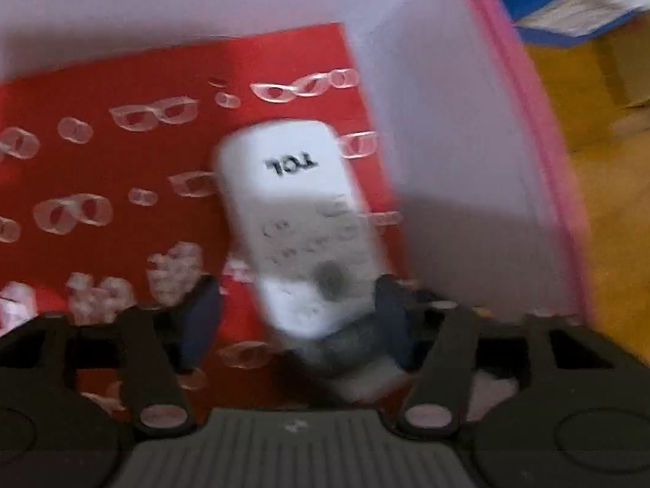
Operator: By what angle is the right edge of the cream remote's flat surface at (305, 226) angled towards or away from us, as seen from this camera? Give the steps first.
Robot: Normal (right, down, forward): [0.45, -0.15, -0.88]
Result: 25 degrees away from us
